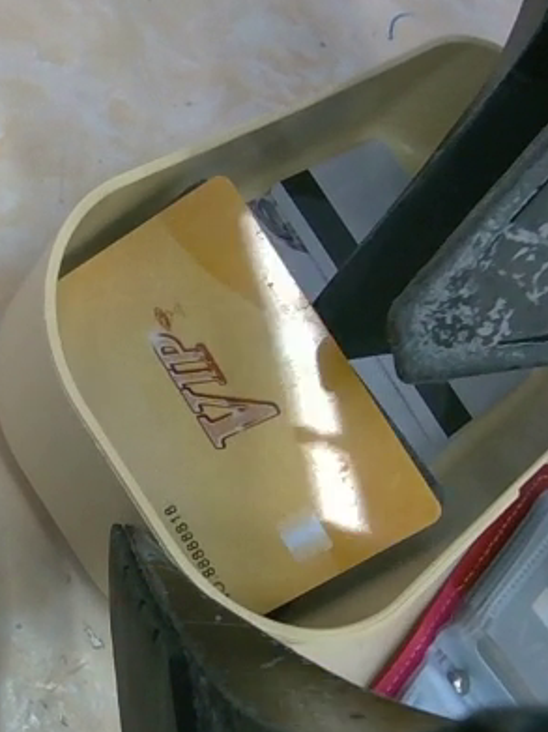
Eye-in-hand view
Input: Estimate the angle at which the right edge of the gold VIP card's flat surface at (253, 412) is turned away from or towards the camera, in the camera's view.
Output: Away by 6 degrees.
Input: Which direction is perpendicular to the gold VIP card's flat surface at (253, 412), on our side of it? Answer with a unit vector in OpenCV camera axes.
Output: (0.13, -0.09, -0.99)
